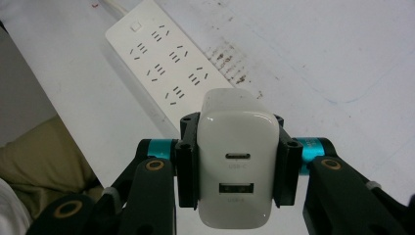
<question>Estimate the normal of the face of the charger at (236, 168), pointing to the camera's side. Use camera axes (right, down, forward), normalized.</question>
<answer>x=-0.02, y=0.28, z=-0.96</answer>
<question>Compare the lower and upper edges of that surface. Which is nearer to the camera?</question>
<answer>Upper</answer>
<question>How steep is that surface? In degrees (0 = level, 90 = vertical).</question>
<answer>28 degrees</answer>
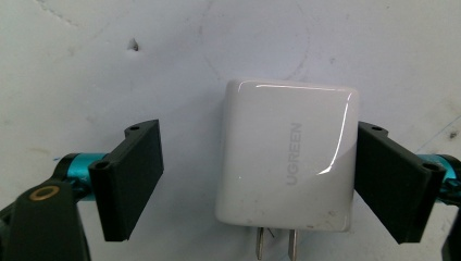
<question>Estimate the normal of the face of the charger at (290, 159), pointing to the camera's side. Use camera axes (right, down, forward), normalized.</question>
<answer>x=0.02, y=-0.04, z=-1.00</answer>
